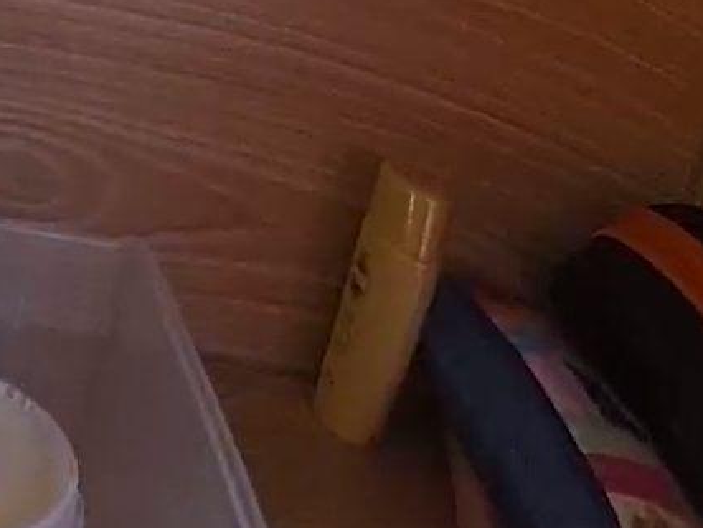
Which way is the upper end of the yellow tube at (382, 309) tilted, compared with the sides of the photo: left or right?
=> Right.
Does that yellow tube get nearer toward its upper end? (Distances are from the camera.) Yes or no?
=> Yes.
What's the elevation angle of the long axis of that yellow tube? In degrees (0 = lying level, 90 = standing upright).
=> 88°.
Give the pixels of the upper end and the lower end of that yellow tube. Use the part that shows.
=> (421, 176) and (336, 441)
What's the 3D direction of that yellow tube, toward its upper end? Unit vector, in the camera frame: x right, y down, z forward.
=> [0.32, -0.90, -0.30]
